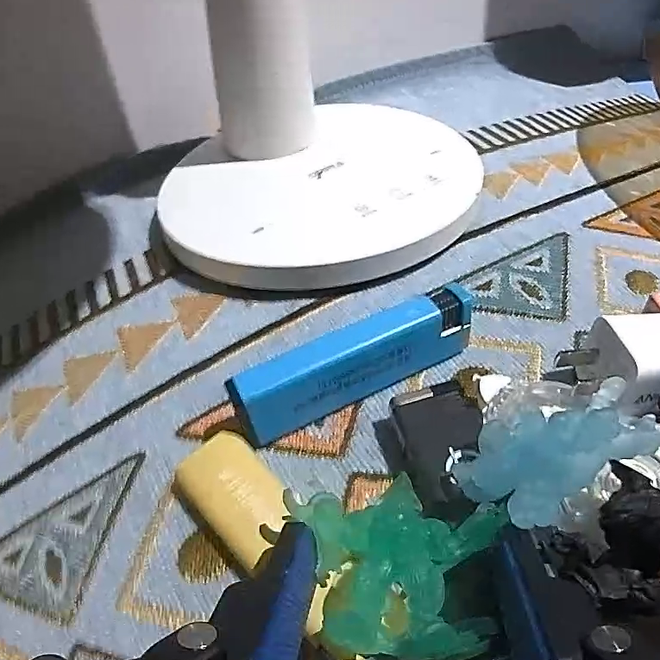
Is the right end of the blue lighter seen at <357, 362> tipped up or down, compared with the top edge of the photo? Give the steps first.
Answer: Ends: right <476, 307>; left <239, 418>
Result: up
